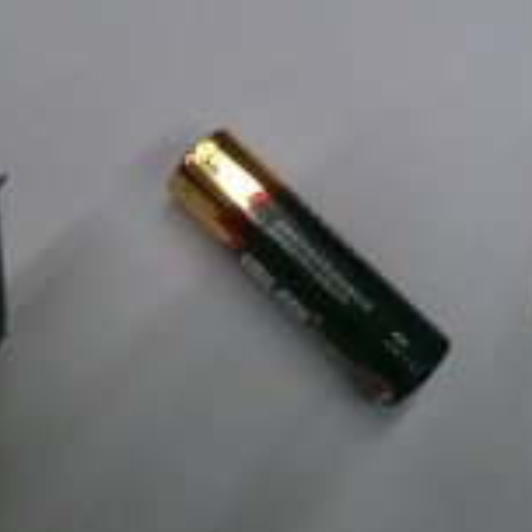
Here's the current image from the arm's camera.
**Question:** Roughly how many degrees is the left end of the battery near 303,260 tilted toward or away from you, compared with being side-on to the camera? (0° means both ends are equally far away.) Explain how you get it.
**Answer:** Ends: left 190,148; right 424,380
Axis, right to left (right, down, forward): [-0.70, -0.71, 0.10]
Result: Away from me by 4 degrees.

